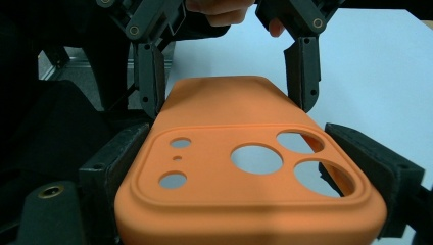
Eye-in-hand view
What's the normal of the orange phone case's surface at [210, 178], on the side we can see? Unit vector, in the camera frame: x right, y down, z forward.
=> (0.00, -0.87, -0.49)
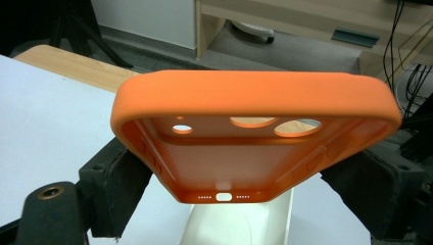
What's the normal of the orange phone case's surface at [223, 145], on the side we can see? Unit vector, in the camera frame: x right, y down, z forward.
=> (0.00, 0.88, -0.48)
